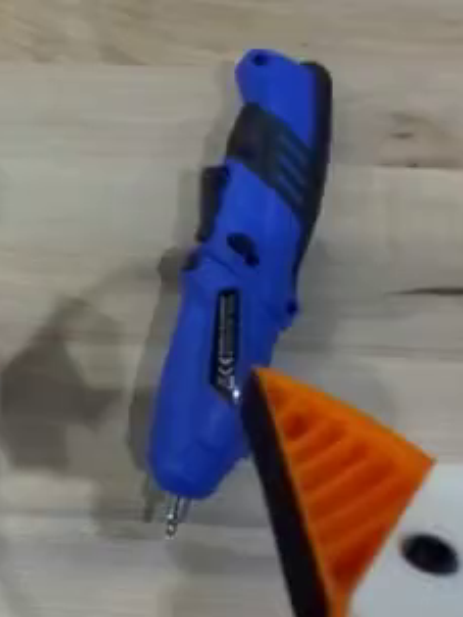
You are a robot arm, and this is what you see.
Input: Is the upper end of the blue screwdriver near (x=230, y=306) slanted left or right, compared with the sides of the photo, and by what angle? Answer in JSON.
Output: {"direction": "right", "degrees": 16}
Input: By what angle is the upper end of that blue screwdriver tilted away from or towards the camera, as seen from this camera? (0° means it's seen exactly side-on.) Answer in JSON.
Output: {"direction": "away", "degrees": 7}
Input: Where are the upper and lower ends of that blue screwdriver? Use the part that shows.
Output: (x=303, y=57) and (x=163, y=534)
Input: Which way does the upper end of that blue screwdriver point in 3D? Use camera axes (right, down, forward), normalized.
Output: x=0.27, y=-0.96, z=0.11
